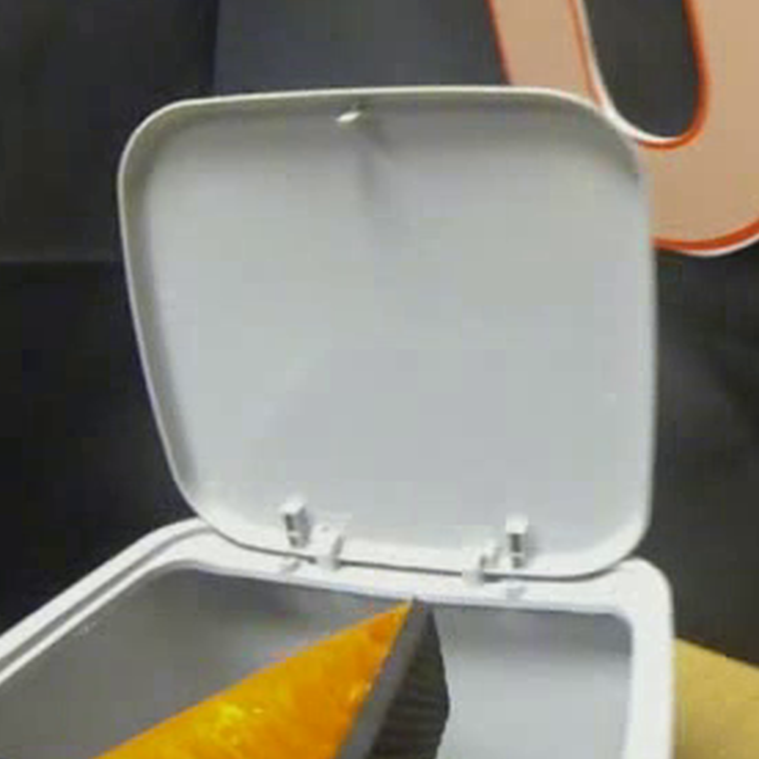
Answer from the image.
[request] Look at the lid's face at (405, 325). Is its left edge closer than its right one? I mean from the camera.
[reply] no
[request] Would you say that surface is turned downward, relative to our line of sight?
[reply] yes
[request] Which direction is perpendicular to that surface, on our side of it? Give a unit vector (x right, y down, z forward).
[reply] (-0.26, 0.43, -0.86)
